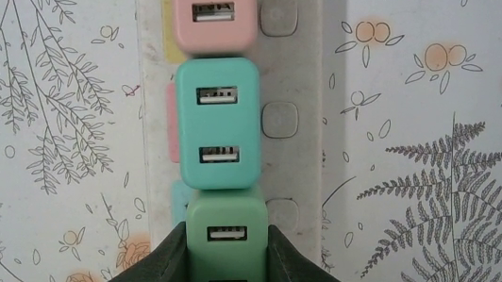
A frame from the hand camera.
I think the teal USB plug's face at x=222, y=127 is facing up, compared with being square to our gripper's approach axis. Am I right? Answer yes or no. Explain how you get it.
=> Normal (right, down, forward): [0.00, 0.07, -1.00]
Fingers: [-0.03, -0.68, 0.73]
Result: Yes.
